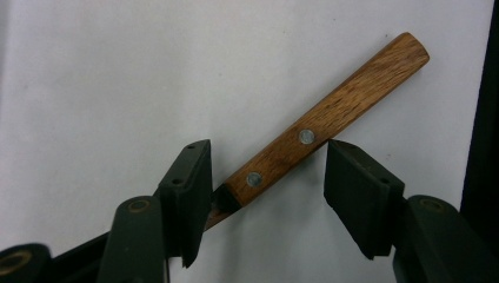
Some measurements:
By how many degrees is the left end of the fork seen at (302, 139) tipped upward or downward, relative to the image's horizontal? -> Down by 39 degrees
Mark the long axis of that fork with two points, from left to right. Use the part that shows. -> (201, 220) and (420, 44)
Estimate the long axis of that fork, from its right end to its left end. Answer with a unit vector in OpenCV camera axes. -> (-0.78, 0.63, 0.00)
